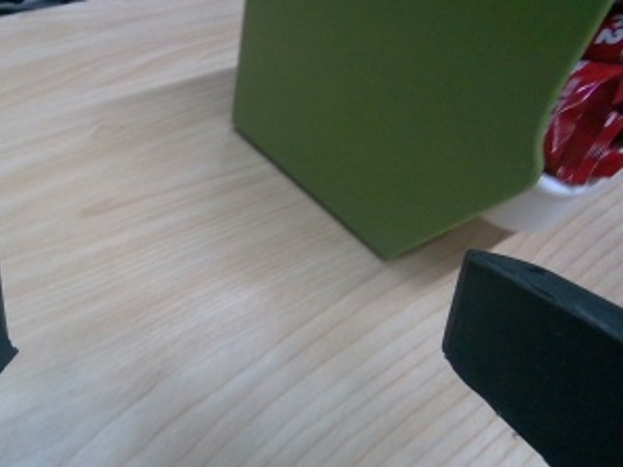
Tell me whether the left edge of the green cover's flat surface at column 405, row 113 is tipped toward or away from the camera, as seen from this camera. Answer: away from the camera
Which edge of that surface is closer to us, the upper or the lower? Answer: the upper edge
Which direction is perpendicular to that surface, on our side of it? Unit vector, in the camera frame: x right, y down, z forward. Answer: (-0.73, 0.33, -0.59)
